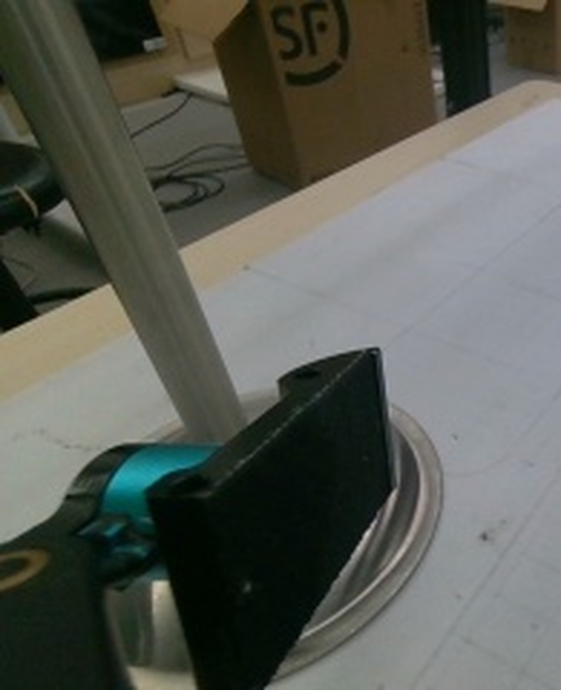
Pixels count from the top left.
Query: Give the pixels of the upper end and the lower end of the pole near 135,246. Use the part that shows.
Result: 17,1 and 224,439
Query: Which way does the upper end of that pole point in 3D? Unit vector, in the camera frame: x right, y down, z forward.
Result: [-0.23, -0.78, -0.58]
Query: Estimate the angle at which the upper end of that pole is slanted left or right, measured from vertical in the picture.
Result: 25 degrees left
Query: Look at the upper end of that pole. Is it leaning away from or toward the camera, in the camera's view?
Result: toward
